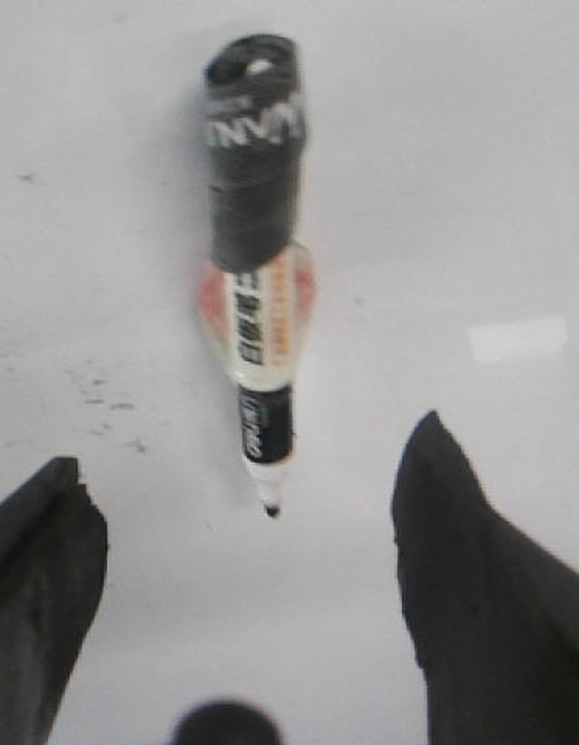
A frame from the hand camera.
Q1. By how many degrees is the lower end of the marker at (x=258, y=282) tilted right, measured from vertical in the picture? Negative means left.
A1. 2

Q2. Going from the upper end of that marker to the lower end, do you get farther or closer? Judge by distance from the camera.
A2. Farther.

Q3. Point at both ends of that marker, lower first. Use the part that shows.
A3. (x=268, y=516) and (x=248, y=35)

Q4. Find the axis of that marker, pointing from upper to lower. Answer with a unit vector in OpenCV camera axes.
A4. (0.01, 0.73, 0.69)

